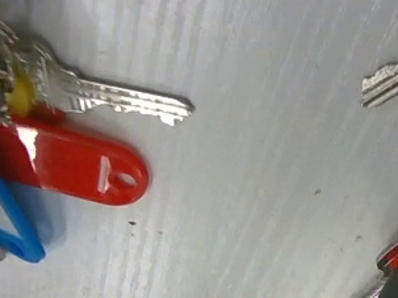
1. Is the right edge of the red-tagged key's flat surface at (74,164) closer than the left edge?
yes
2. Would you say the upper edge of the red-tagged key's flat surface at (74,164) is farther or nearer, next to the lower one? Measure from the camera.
nearer
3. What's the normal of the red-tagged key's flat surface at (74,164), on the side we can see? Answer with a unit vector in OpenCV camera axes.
(-0.21, 0.52, -0.82)
